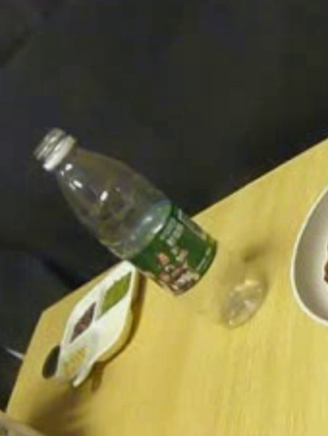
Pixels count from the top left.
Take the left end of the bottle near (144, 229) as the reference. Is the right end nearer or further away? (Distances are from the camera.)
further away
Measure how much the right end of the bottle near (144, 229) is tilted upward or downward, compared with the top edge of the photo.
down by 38°
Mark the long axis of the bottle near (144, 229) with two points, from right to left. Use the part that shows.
(256, 310) and (40, 140)
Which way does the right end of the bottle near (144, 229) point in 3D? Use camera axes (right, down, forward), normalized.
(0.75, 0.63, 0.21)
